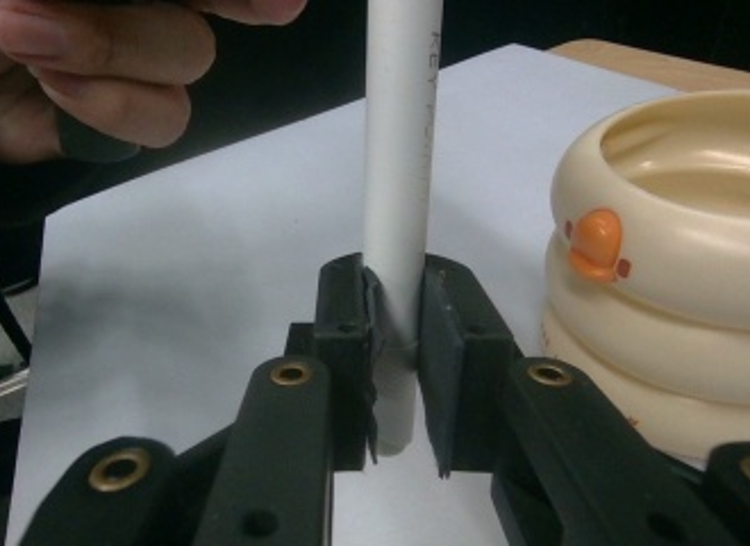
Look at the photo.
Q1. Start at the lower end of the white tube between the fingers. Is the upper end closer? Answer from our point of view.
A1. Yep

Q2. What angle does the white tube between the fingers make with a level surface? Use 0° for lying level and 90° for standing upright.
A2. 70 degrees

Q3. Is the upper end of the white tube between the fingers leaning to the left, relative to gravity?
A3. Nope

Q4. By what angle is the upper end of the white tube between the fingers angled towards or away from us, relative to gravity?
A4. 18 degrees away from us

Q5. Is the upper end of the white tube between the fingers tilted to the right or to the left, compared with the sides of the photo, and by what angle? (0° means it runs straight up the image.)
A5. 1 degree to the right

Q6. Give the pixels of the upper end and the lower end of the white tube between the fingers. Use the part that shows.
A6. (401, 0) and (396, 454)

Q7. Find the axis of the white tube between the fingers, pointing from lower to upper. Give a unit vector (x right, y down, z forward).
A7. (-0.01, -0.93, -0.38)

